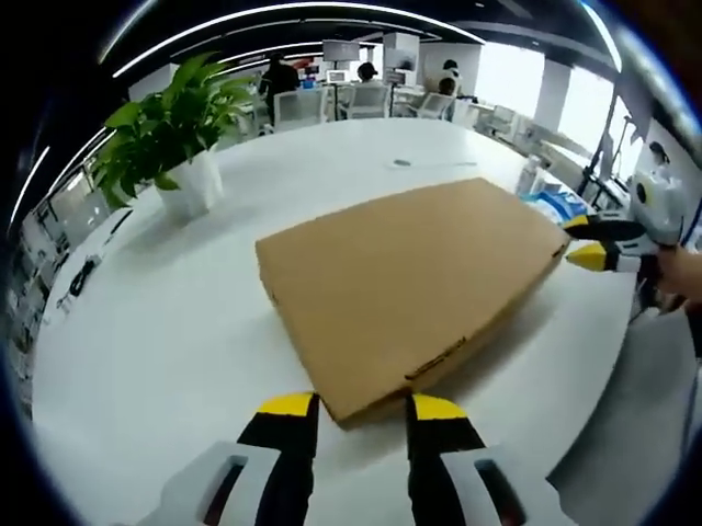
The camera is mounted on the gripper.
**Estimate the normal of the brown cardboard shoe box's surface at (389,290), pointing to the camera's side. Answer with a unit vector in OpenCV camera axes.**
x=-0.05, y=-0.72, z=-0.69

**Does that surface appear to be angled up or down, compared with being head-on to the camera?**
Up.

